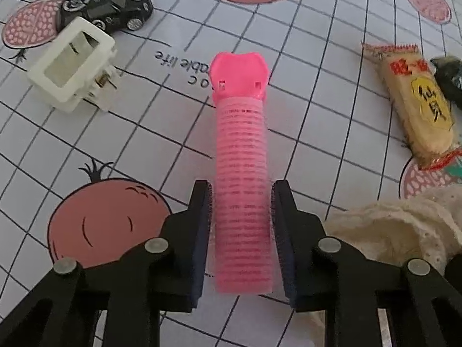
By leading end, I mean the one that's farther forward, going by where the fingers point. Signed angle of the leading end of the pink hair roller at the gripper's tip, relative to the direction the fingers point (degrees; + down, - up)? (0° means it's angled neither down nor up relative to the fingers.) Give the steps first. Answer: Ends: upper (238, 52); lower (245, 294)
Axis, lower to upper (right, down, forward): [-0.02, -0.98, 0.20]
Fingers: [0.01, -0.45, 0.89]
Result: -51
